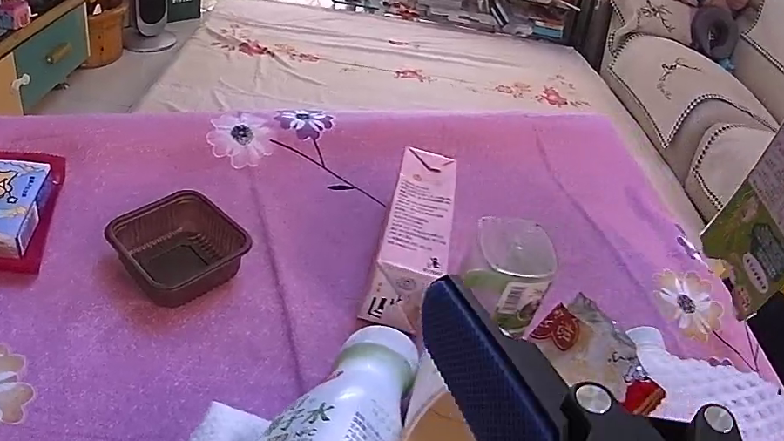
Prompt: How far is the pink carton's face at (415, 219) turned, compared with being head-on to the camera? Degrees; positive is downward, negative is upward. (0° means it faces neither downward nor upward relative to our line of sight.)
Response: -53

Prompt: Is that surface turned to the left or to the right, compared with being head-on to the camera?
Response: right

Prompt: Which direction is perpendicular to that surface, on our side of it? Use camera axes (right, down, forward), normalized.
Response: (0.23, -0.77, -0.60)

